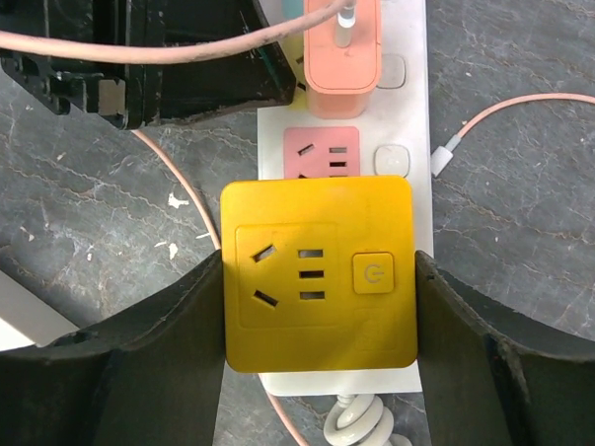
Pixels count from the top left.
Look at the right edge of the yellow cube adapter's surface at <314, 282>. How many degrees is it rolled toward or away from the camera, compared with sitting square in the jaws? away by 2 deg
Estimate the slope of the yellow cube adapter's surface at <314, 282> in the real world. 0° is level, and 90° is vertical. 0 deg
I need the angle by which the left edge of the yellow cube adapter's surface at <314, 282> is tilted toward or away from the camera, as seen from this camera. 0 deg
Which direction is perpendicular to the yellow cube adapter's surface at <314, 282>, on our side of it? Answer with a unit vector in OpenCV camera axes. x=-0.04, y=0.00, z=-1.00
